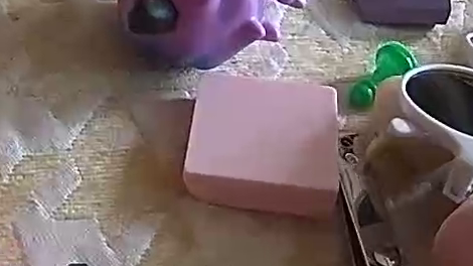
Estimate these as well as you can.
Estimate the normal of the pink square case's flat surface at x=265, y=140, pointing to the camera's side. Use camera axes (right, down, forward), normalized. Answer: (0.19, -0.70, -0.69)
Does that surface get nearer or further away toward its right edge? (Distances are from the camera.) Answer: further away
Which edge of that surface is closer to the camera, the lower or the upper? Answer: the lower edge
